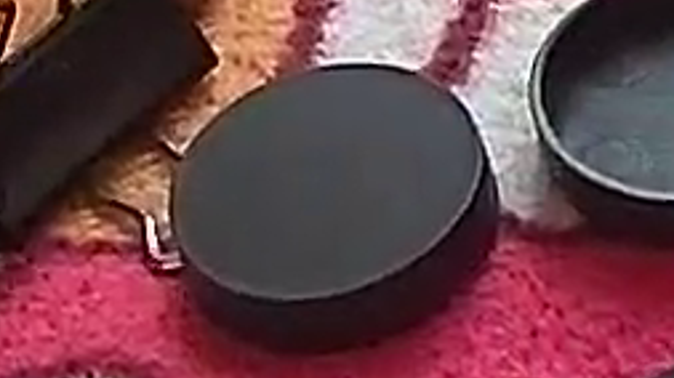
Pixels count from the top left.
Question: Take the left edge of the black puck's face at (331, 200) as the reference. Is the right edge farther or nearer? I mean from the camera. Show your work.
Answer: Normal (right, down, forward): (-0.26, -0.71, -0.65)
Result: Nearer.

